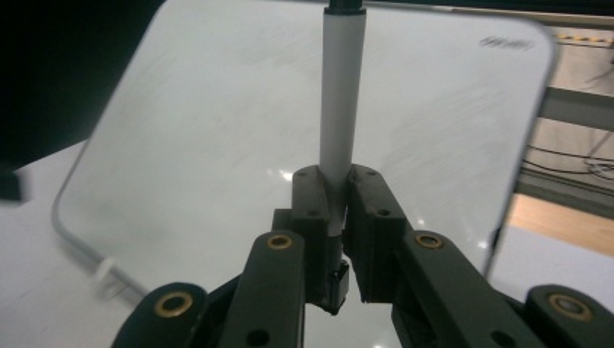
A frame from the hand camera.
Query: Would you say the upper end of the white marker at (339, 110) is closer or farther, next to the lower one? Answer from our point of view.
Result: Closer
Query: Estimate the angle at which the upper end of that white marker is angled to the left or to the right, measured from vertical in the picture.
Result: Right by 4°
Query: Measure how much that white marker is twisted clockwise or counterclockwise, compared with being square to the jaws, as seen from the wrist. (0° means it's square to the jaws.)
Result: 0°
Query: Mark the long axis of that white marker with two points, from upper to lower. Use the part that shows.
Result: (346, 0) and (332, 208)
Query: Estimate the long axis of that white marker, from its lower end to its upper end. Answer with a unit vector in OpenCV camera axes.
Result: x=0.01, y=-0.85, z=-0.52
